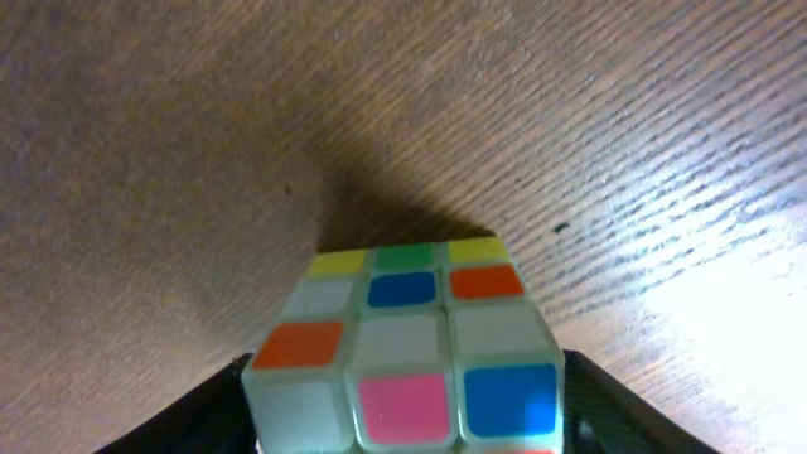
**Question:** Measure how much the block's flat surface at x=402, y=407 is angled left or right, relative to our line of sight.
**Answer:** 2 degrees left.

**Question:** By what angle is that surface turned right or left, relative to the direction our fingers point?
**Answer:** 1 degree left.

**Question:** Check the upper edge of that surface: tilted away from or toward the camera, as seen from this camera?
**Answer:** Toward.

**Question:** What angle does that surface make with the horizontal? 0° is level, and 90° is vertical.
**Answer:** 4 degrees.

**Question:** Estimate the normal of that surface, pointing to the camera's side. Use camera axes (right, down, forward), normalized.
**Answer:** [-0.02, 0.27, -0.96]

